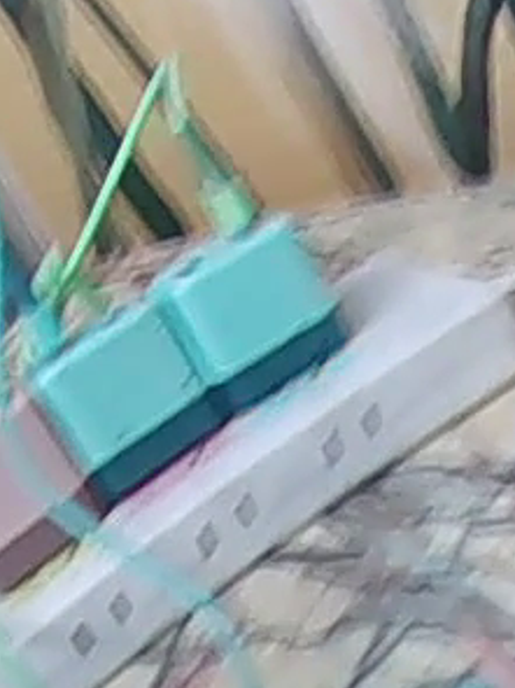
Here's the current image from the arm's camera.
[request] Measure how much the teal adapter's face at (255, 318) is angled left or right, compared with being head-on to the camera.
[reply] 20 degrees right.
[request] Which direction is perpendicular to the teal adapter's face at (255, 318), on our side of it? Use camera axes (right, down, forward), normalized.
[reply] x=0.34, y=0.12, z=-0.93
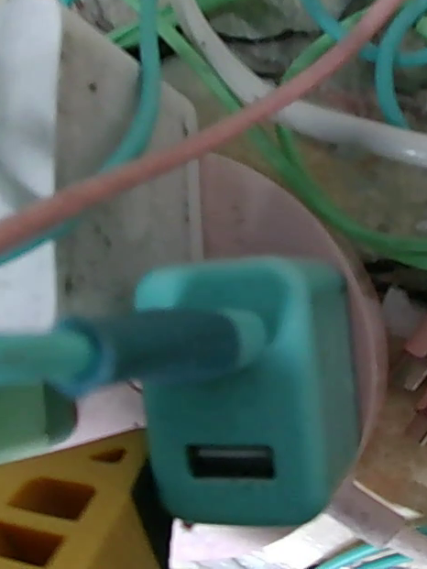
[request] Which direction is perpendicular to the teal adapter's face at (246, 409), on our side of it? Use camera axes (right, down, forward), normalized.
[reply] x=-0.20, y=0.04, z=-0.98
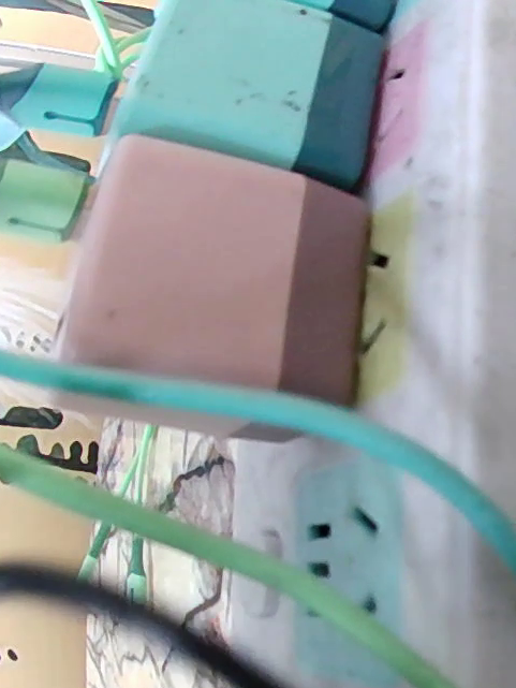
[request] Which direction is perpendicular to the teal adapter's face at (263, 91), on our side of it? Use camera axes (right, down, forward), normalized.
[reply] x=0.34, y=-0.27, z=-0.90
